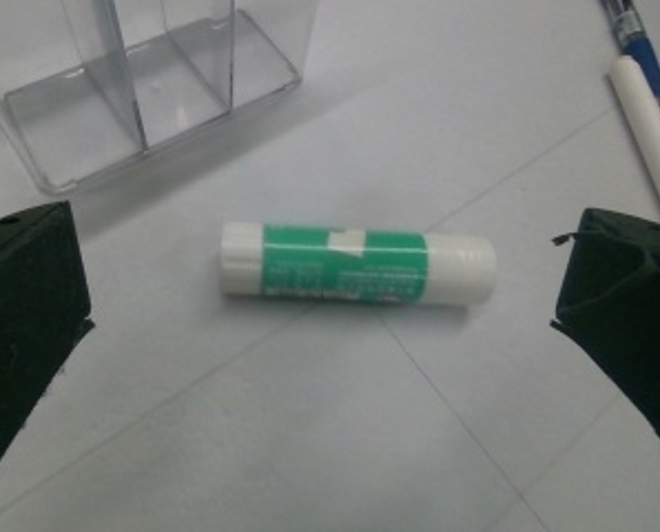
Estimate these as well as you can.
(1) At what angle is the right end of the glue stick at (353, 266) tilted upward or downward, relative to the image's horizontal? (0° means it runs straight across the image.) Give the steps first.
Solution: Ends: right (495, 274); left (220, 258)
Result: 3 degrees downward.
